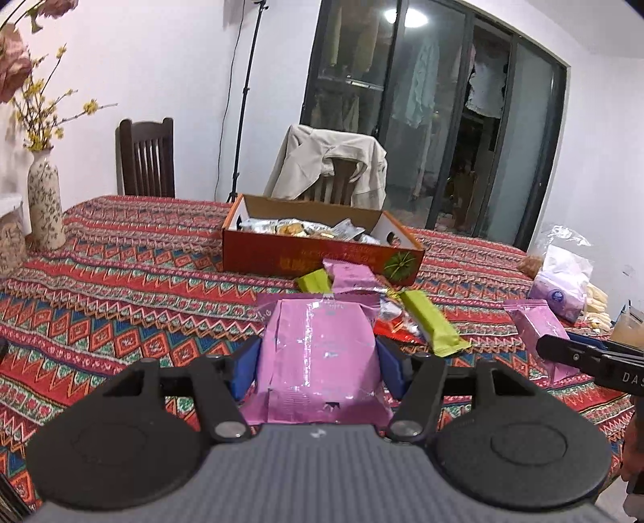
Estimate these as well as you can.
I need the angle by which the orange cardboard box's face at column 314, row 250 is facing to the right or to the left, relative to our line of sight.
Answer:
to the right by 7°
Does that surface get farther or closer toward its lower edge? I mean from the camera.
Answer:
farther
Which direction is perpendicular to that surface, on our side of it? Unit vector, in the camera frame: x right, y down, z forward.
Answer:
(0.13, 0.48, -0.87)
